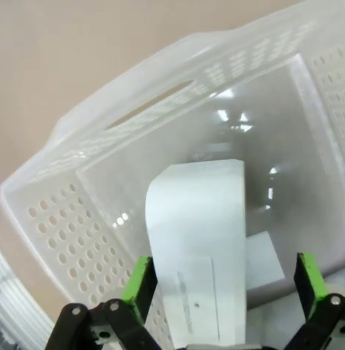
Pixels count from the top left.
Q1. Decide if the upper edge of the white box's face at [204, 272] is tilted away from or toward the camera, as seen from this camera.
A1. Toward the camera

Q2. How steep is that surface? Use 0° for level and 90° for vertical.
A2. 2°

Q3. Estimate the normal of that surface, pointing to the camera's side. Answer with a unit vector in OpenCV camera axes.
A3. (-0.20, 0.24, -0.95)

